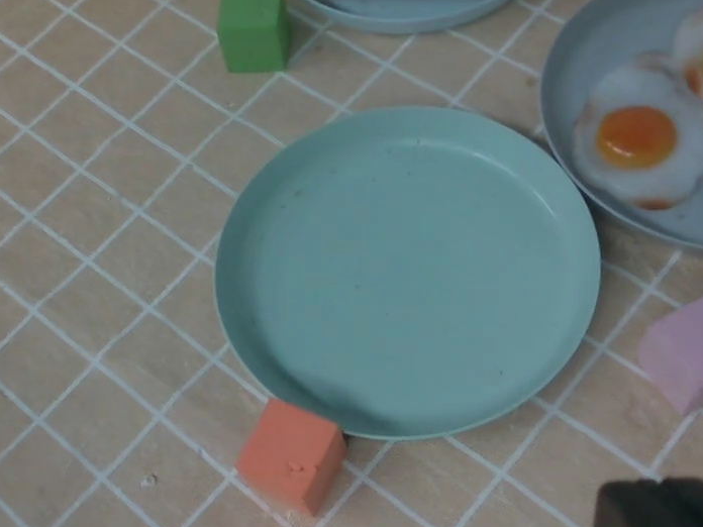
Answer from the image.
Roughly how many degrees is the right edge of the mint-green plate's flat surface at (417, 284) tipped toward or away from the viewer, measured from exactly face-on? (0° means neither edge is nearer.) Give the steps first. Normal (right, down, forward): [-0.10, -0.50, -0.86]
Result: Toward by 2 degrees
